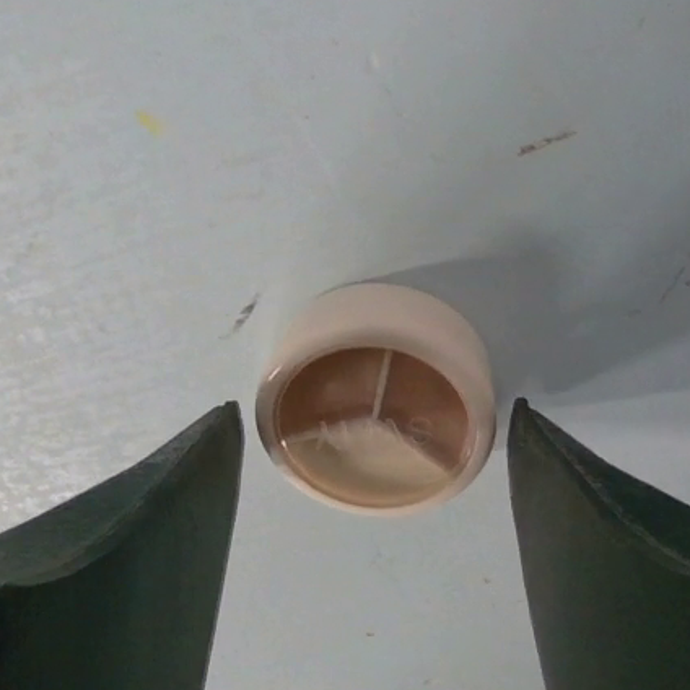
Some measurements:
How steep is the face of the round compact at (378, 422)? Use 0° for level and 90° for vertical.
4°

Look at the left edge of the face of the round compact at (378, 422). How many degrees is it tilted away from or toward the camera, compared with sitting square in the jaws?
away from the camera by 6°

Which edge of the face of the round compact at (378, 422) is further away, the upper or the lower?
the lower edge

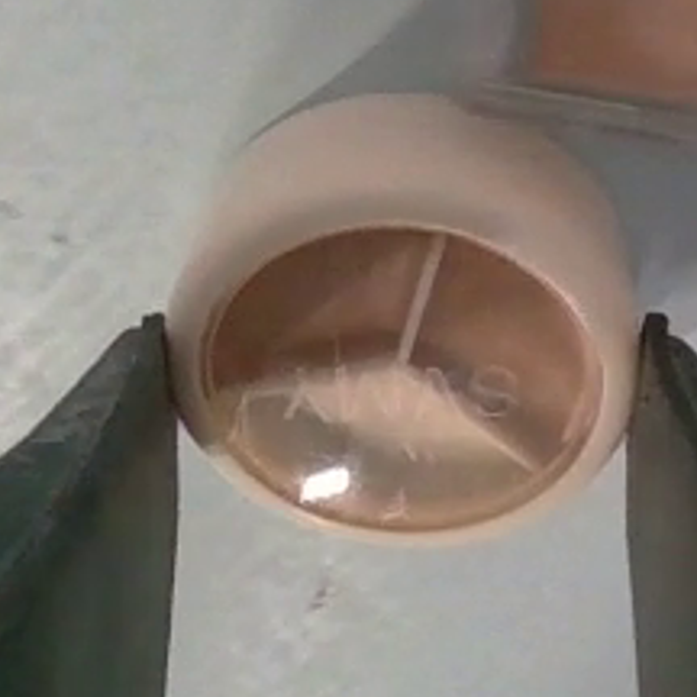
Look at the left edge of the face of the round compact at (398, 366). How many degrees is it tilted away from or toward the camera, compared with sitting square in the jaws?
away from the camera by 2°

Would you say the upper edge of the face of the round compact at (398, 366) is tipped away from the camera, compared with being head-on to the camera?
no

